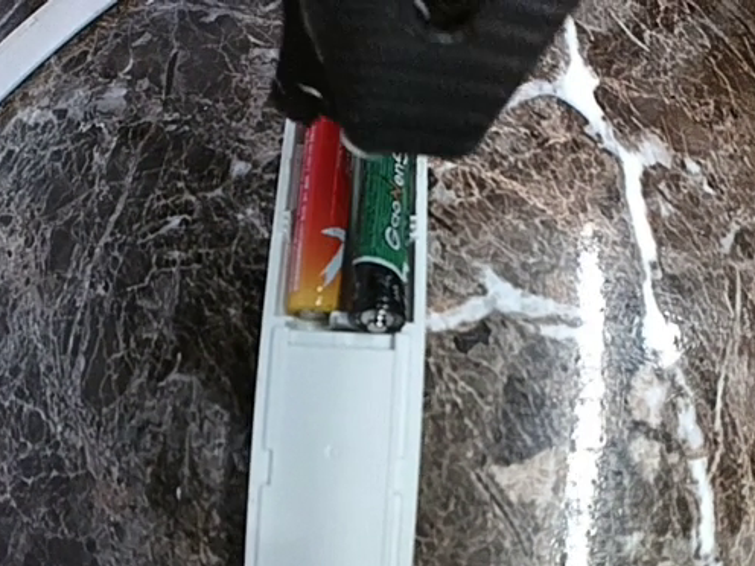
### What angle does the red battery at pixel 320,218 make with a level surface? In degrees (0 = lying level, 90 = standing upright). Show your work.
Ends: upper 329,118; lower 311,318
Axis, lower to upper (right, down, forward): [0.04, -0.93, 0.36]
Up: [-0.01, -0.31, -0.95]
Result: 3 degrees

